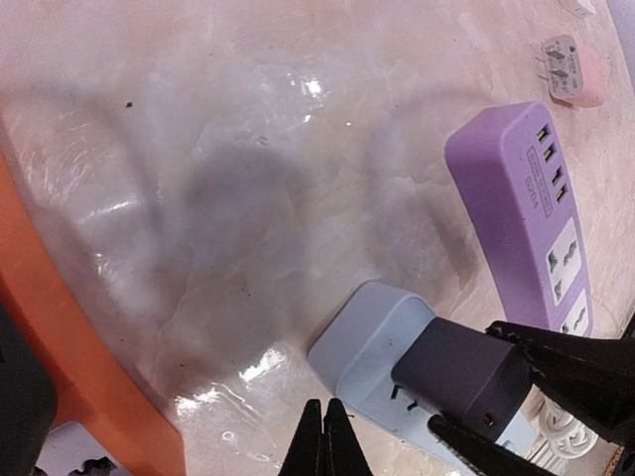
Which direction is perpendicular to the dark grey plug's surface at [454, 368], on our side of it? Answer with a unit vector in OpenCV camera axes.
(-0.63, -0.69, -0.35)
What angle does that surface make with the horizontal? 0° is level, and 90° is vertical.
90°
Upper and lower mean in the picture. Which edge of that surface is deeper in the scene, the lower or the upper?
the upper edge
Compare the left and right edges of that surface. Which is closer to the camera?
the right edge
